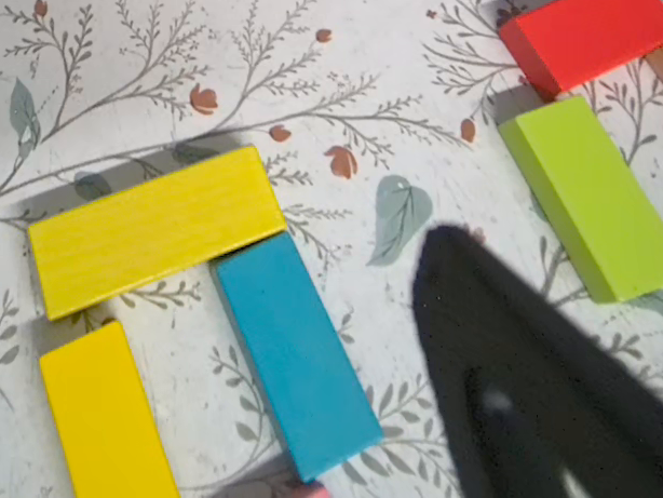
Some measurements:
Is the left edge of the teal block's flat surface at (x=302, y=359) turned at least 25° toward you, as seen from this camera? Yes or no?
No

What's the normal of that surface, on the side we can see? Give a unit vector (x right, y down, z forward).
(0.26, -0.11, -0.96)

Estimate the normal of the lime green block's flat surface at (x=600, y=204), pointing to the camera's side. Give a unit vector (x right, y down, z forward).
(0.25, -0.13, -0.96)

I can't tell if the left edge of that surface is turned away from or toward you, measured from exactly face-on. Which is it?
Toward

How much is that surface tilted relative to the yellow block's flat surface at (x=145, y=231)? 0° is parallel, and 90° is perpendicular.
2°

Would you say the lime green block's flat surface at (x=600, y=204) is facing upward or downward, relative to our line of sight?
Up

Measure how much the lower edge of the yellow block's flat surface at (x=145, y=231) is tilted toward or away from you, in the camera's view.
Toward by 5°

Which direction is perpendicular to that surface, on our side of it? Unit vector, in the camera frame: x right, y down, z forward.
(0.28, -0.09, -0.96)

